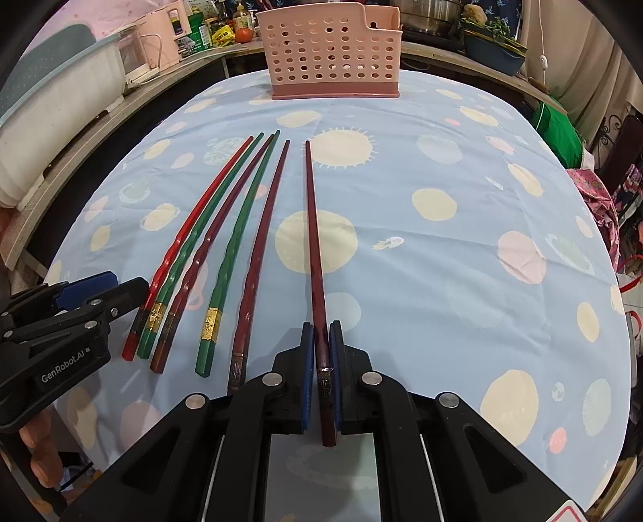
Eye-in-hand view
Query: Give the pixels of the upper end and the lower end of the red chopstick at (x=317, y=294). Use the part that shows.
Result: (x=307, y=140) and (x=330, y=447)
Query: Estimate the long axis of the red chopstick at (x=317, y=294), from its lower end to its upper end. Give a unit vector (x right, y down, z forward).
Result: [-0.07, -0.83, 0.55]
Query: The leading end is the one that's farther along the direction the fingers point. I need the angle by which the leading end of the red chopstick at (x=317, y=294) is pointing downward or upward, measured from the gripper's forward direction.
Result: up by 44 degrees
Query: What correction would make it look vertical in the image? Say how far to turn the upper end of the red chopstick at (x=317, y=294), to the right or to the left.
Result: turn it right by 4 degrees
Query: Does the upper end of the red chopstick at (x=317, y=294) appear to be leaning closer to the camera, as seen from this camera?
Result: no
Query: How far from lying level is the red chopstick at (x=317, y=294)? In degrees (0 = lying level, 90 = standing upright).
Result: 1 degree
